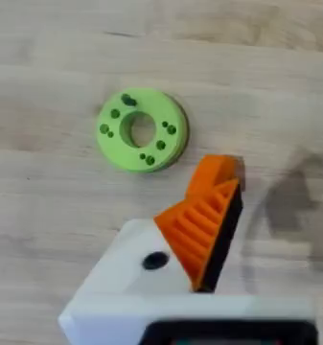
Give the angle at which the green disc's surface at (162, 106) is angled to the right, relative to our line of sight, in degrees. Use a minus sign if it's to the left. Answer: -23
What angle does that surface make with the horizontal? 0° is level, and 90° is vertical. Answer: 0°
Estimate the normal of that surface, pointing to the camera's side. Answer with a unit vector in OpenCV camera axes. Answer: x=-0.40, y=-0.01, z=-0.92
